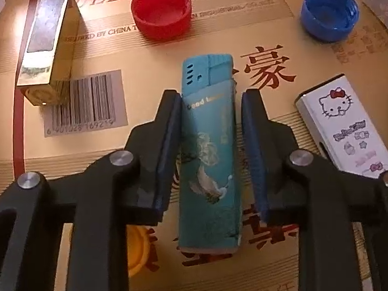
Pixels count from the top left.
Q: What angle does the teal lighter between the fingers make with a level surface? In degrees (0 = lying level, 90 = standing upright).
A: 5 degrees
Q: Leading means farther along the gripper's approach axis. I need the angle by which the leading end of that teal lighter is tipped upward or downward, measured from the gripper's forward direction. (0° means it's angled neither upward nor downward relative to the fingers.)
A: 40 degrees up
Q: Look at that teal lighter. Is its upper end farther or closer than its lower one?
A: farther
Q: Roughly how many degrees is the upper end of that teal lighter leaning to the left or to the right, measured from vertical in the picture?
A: 1 degree left
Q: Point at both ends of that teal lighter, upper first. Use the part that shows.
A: (206, 54) and (211, 256)
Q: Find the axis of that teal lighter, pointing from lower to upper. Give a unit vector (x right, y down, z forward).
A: [0.00, -0.98, 0.19]
